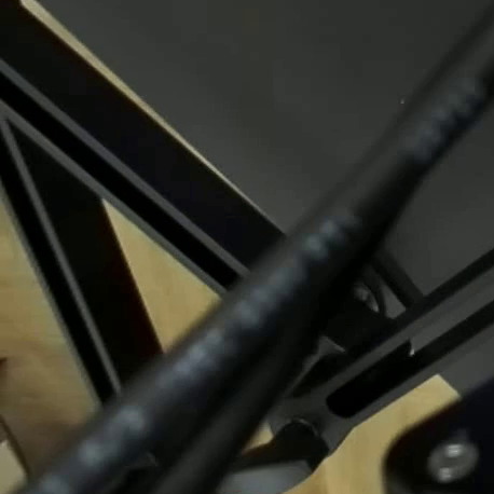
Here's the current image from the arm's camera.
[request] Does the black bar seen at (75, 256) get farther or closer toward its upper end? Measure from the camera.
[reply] Closer
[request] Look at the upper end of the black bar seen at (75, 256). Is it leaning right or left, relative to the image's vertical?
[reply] Left
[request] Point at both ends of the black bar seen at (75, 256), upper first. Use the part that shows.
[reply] (9, 119) and (137, 387)
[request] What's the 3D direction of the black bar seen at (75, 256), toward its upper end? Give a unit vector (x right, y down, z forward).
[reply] (-0.29, -0.84, -0.46)
